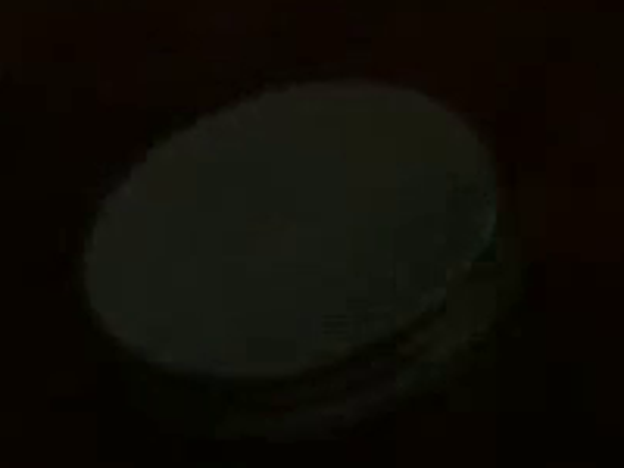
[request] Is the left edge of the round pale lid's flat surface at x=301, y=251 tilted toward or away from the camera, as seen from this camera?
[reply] Away
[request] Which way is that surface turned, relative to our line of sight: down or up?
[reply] Up
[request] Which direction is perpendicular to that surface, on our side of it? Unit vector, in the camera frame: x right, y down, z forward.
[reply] (-0.23, -0.64, -0.73)
